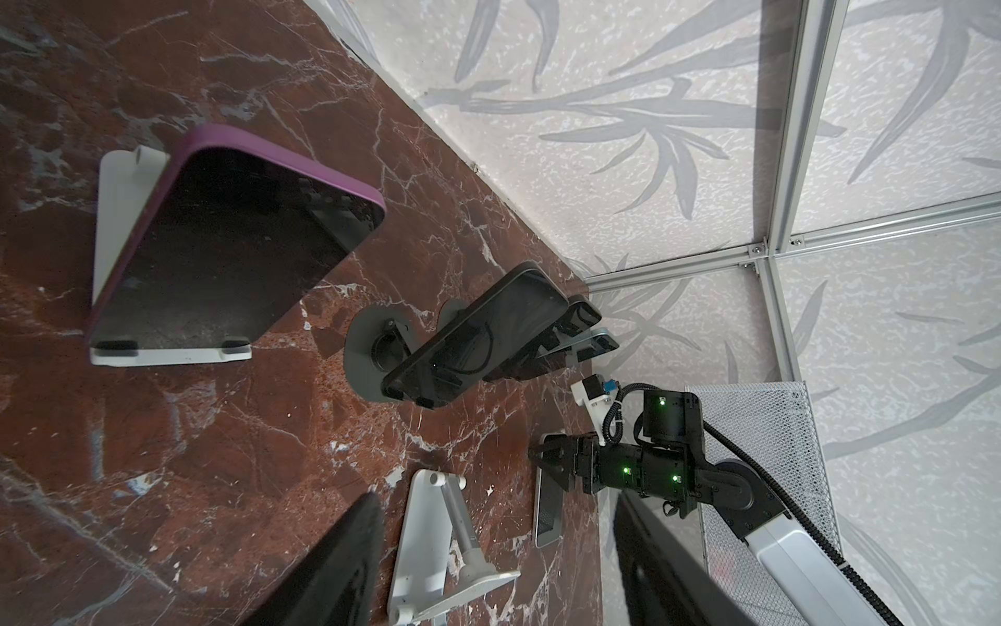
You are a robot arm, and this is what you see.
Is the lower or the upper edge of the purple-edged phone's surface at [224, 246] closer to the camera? The upper edge
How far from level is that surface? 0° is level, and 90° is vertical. 72°
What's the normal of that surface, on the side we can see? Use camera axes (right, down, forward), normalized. [0.34, 0.90, -0.27]
